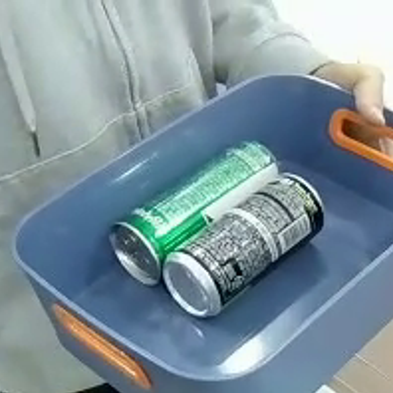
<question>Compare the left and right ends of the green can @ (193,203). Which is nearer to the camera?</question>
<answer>The left end.</answer>
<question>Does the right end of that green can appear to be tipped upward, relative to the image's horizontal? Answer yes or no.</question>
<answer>Yes.</answer>
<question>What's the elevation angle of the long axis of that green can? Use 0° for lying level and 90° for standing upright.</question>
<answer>0°.</answer>
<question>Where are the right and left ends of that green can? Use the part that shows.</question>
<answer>(270,150) and (117,258)</answer>
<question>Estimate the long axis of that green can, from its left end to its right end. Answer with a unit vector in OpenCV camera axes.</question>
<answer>[0.72, -0.51, 0.46]</answer>
